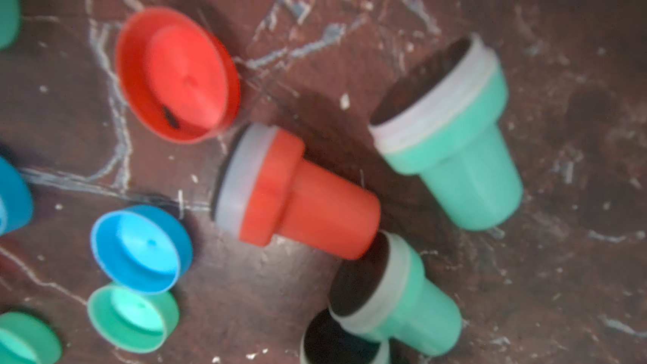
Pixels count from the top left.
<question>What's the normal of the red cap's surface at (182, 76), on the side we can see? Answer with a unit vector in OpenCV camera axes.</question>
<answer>(-0.23, 0.29, -0.93)</answer>
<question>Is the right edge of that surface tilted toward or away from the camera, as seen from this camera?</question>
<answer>toward the camera</answer>
